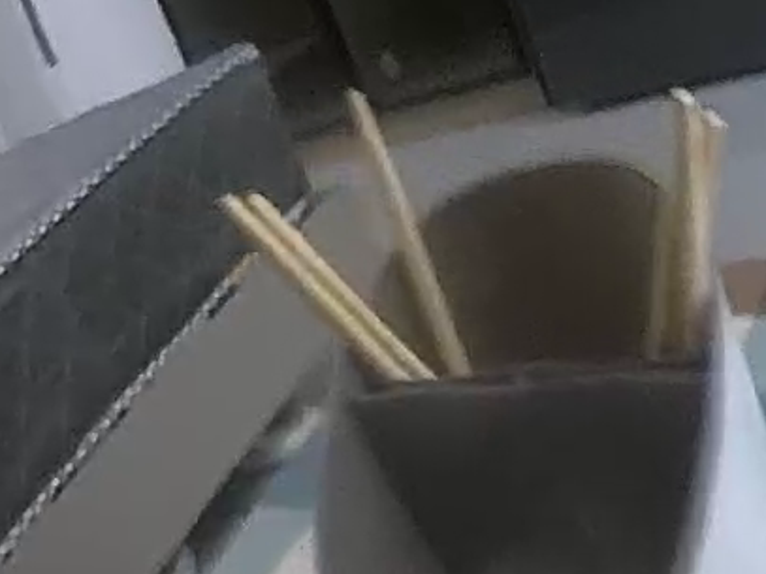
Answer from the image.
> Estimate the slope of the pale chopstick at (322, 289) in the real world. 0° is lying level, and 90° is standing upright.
68°
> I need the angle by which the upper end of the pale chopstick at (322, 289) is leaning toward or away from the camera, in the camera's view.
toward by 5°
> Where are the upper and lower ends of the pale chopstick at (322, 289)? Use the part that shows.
(230, 190) and (417, 386)
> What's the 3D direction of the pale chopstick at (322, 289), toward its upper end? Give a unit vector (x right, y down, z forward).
[-0.69, -0.71, -0.12]
